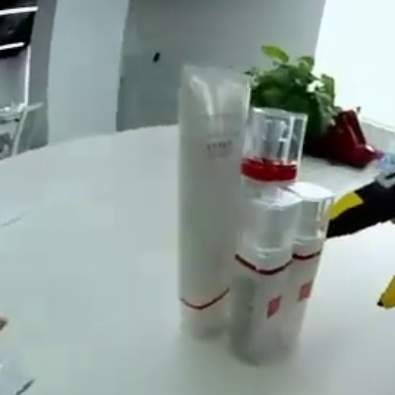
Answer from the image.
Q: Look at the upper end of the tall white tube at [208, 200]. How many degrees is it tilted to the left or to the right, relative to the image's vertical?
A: 2 degrees right
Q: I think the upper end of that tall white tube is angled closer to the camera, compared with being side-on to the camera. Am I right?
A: yes
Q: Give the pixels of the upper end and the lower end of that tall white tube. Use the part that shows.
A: [218, 67] and [206, 335]
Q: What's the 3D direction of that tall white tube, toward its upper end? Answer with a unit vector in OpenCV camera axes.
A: (0.01, -0.95, -0.30)
